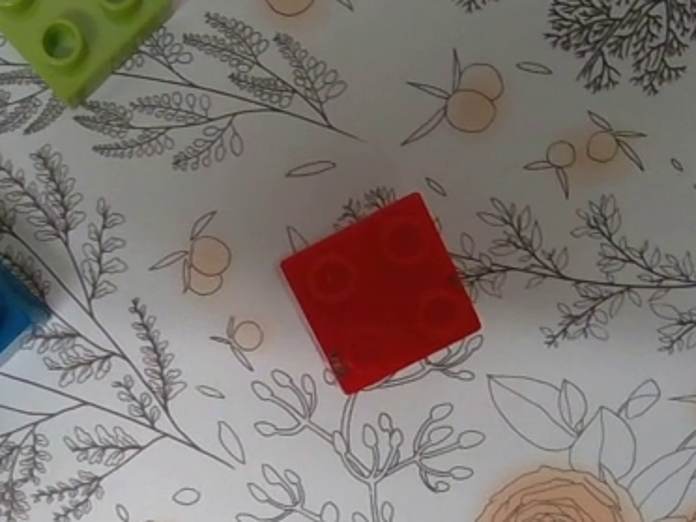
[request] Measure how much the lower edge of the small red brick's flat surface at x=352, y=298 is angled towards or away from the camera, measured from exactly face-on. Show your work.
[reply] Normal (right, down, forward): (0.03, 0.04, -1.00)
Result: 5 degrees away from the camera
